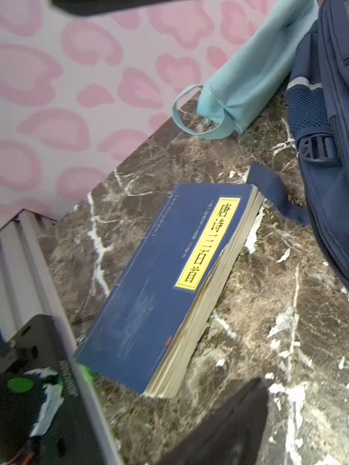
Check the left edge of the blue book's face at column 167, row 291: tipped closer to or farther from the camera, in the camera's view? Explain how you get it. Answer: Normal (right, down, forward): (-0.76, -0.43, -0.49)
Result: farther from the camera
